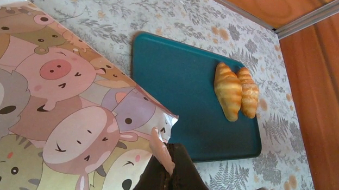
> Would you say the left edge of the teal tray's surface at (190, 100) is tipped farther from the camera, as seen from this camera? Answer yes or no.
No.
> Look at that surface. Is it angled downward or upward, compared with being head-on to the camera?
Up.
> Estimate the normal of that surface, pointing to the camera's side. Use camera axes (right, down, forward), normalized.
x=0.57, y=-0.25, z=-0.78
